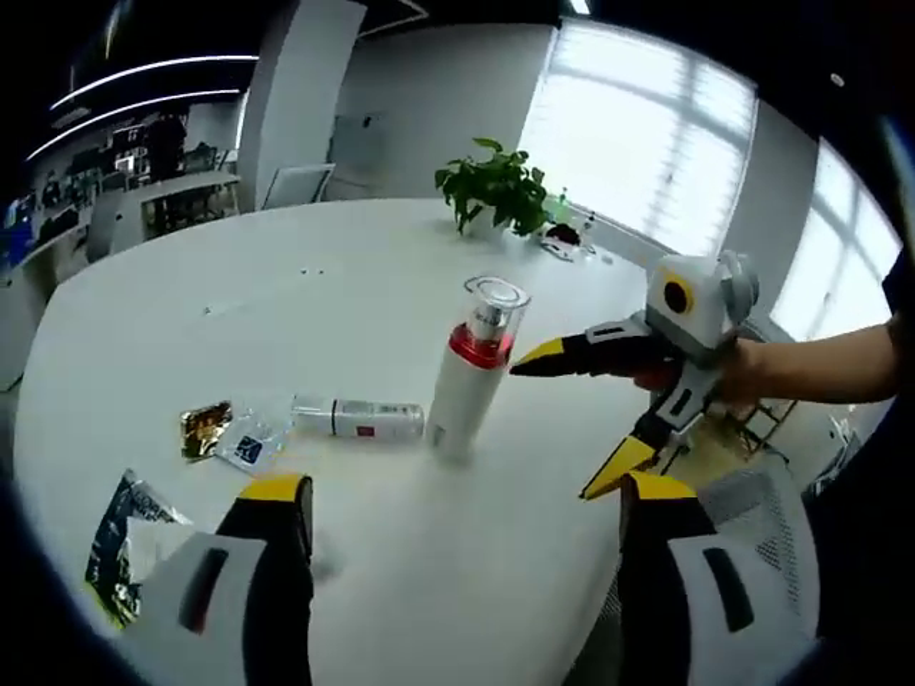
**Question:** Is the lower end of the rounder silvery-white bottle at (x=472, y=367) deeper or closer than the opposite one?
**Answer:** Deeper.

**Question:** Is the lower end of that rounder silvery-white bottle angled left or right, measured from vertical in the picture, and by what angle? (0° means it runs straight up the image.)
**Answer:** Left by 19°.

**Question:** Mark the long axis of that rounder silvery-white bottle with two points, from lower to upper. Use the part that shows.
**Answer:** (x=441, y=454) and (x=503, y=279)

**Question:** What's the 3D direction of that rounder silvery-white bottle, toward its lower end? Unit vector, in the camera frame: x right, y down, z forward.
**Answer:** x=-0.26, y=0.84, z=0.48

